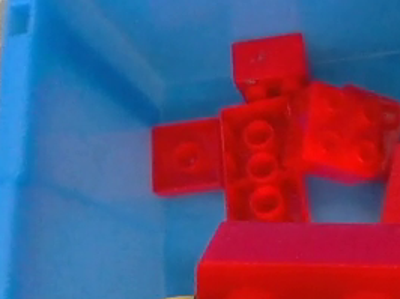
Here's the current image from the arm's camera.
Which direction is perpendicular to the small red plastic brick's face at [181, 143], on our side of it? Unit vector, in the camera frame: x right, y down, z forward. (-0.26, -0.19, -0.95)
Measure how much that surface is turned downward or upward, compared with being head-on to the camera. Up by 12°.
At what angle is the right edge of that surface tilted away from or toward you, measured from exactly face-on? Toward by 17°.
